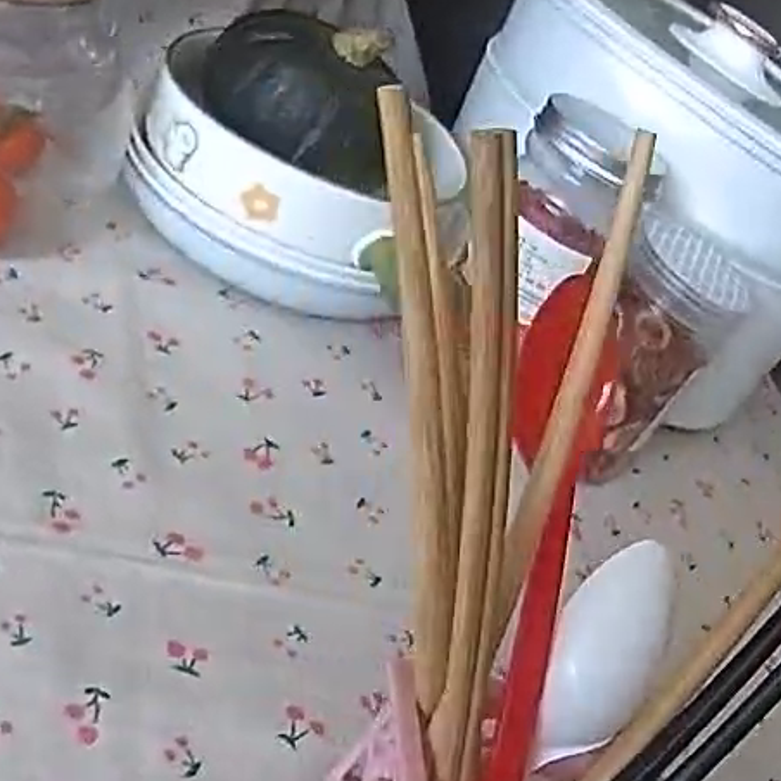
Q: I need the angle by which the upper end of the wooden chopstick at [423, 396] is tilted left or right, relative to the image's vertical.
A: 4 degrees left
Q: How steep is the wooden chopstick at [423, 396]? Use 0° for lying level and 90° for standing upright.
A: 58 degrees
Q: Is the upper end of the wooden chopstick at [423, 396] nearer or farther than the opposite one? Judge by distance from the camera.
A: nearer
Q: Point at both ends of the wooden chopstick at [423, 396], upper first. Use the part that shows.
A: [388, 87] and [433, 709]
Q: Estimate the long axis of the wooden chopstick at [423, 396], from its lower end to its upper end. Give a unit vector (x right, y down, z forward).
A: (-0.07, -0.90, -0.44)
